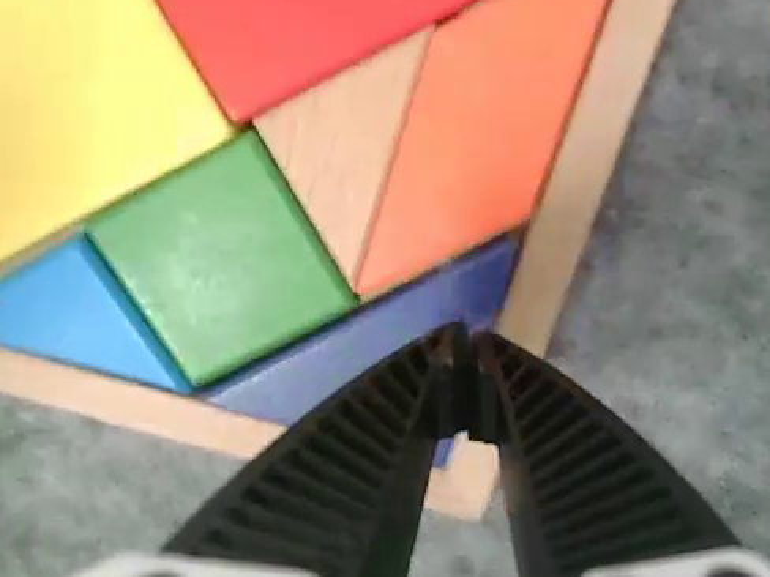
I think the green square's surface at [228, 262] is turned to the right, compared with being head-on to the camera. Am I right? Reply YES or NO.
NO
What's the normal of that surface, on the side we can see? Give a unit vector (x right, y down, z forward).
[-0.21, 0.31, -0.93]
